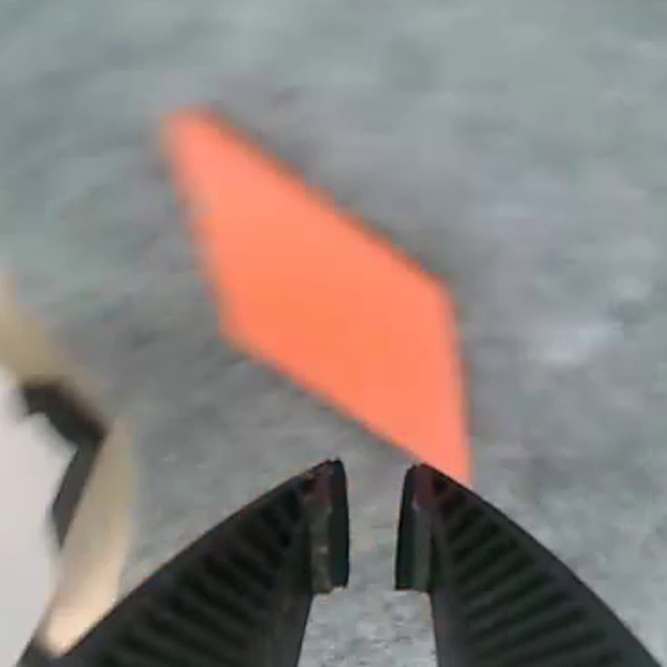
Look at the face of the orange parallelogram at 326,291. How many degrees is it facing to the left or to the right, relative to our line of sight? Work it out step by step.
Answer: Normal (right, down, forward): [-0.06, 0.42, -0.90]
Result: 4 deg left.
